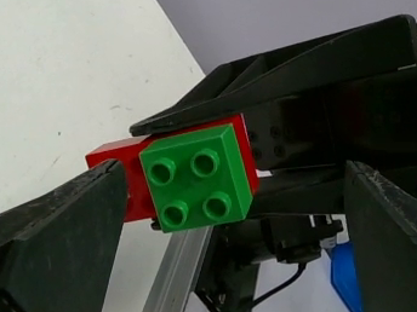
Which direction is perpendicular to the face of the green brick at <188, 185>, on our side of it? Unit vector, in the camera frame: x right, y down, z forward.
[-0.12, 0.23, -0.97]
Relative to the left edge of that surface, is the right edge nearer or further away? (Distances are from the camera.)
Nearer.
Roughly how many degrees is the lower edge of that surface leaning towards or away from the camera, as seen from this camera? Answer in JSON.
{"direction": "away", "degrees": 17}
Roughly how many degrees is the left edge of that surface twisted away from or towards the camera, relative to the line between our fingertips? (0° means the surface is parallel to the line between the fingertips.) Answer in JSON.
{"direction": "away", "degrees": 2}
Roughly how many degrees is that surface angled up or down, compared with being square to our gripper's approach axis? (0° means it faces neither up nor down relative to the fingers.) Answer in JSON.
{"direction": "up", "degrees": 42}
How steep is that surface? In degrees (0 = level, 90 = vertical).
74 degrees.
